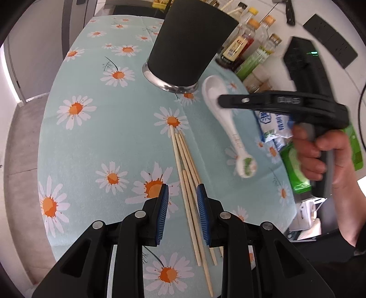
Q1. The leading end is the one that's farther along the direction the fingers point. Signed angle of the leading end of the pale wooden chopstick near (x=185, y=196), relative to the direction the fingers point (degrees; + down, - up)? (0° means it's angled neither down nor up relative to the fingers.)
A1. -54

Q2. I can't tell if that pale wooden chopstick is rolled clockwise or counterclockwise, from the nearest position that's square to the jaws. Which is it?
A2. counterclockwise

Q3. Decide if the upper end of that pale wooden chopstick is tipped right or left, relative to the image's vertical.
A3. left

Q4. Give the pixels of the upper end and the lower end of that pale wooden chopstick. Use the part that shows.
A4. (x=171, y=125) and (x=200, y=266)

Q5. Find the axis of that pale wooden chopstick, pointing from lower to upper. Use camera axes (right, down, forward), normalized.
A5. x=-0.19, y=-0.91, z=0.37

